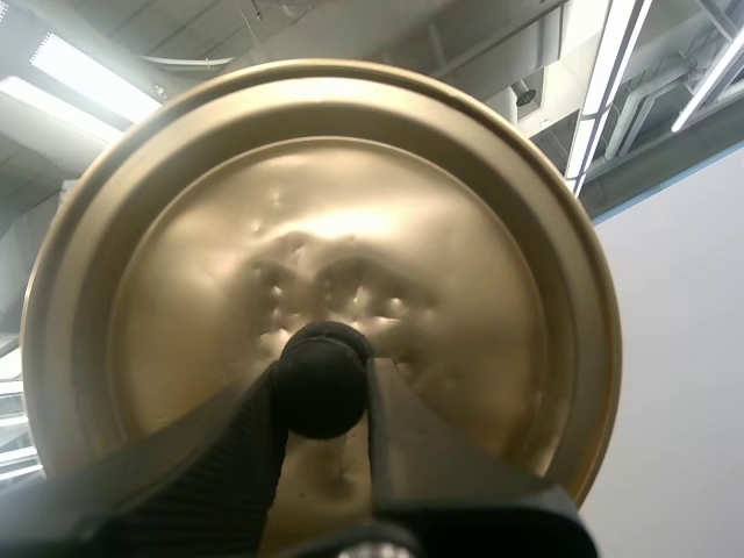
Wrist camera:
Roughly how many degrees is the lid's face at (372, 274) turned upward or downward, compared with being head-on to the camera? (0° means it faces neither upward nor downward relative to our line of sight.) upward by 3 deg
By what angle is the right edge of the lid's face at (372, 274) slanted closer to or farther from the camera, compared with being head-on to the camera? closer to the camera by 2 deg
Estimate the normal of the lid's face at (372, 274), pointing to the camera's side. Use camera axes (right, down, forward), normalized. (-0.03, -0.05, -1.00)
